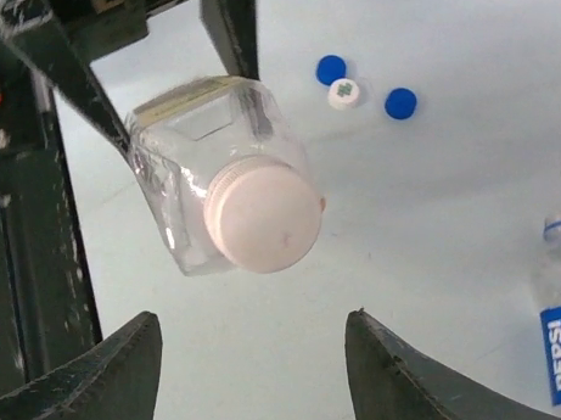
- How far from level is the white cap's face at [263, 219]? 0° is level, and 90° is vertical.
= 41 degrees.
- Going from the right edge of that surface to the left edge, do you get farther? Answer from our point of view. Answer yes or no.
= No.
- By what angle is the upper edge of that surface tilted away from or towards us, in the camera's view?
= Towards by 16 degrees.
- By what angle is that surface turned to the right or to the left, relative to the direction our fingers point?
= Right by 15 degrees.
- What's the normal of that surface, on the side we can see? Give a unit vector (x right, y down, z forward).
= x=0.27, y=0.25, z=-0.93
